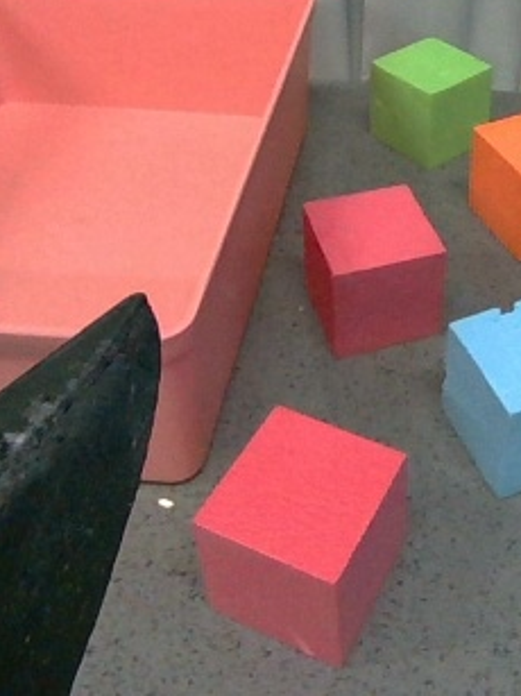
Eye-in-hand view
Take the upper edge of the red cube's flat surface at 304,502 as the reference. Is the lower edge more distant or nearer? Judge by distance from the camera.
Nearer.
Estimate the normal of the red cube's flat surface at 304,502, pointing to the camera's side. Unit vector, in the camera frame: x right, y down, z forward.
x=-0.08, y=-0.68, z=-0.73
